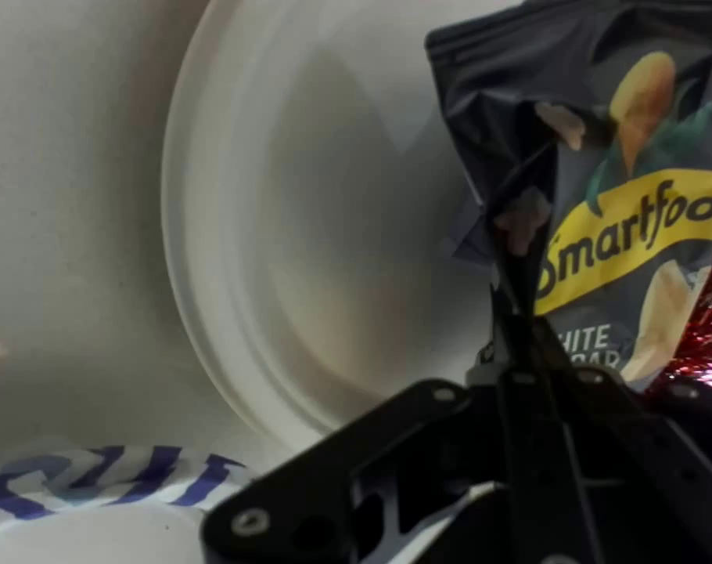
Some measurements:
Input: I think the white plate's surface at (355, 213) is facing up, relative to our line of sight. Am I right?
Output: nope
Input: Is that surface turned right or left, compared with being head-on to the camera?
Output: right
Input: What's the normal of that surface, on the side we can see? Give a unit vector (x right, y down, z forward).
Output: [0.46, 0.30, -0.84]
